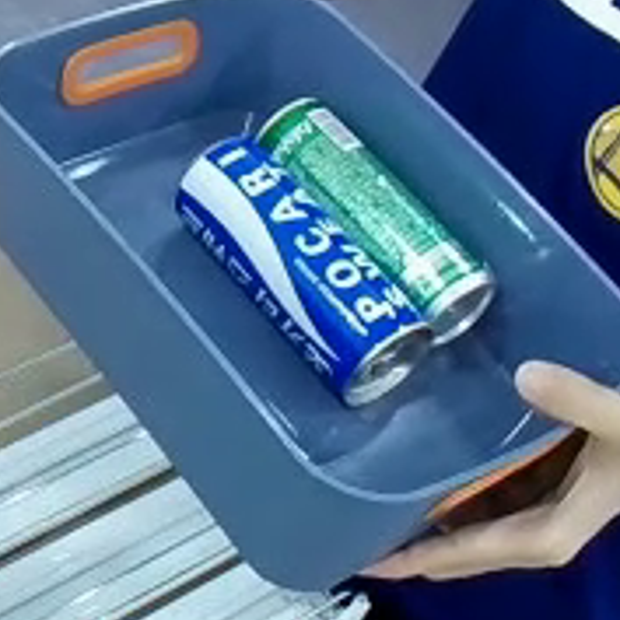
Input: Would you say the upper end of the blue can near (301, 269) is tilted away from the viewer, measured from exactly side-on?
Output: Yes.
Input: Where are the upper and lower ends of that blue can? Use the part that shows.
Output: (196, 160) and (402, 381)
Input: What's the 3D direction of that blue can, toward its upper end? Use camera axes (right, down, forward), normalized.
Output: [-0.63, -0.70, 0.34]
